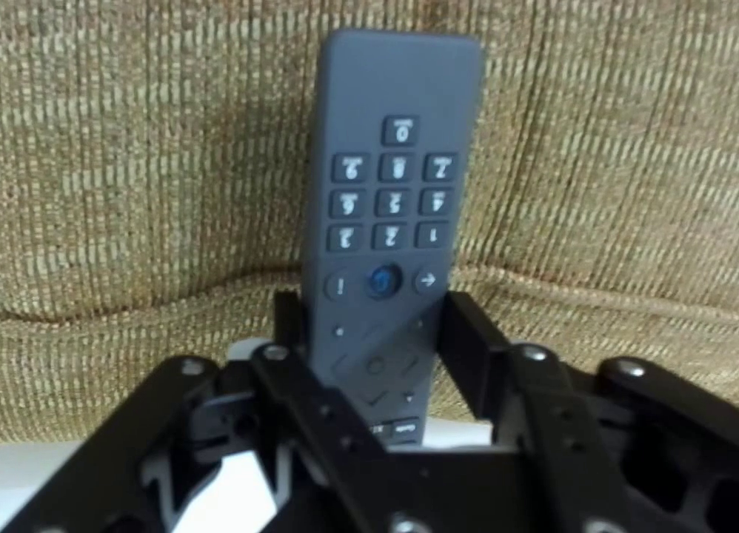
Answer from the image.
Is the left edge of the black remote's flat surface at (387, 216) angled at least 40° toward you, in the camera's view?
no

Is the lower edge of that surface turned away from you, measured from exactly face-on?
yes

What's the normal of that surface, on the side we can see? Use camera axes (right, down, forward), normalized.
(0.37, 0.30, -0.88)

